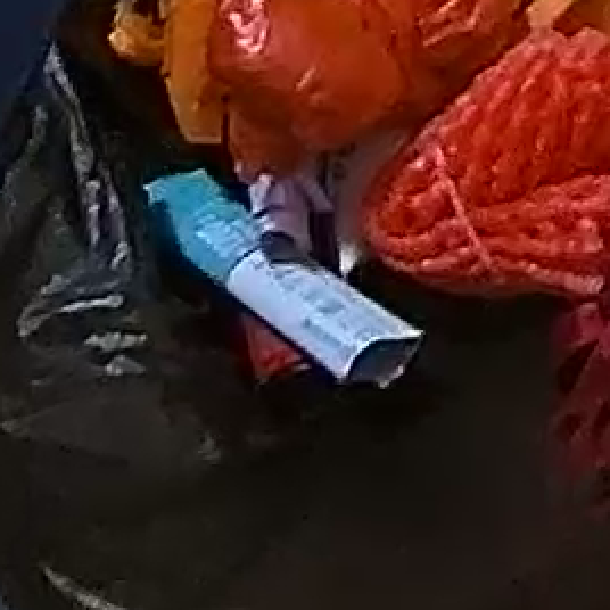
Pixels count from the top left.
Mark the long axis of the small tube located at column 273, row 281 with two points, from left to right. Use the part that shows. column 154, row 179 and column 397, row 377
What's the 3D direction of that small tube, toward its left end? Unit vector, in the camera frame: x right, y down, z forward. x=-0.53, y=-0.46, z=0.71
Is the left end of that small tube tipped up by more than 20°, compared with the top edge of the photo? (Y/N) Y
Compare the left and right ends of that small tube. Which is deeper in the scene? left
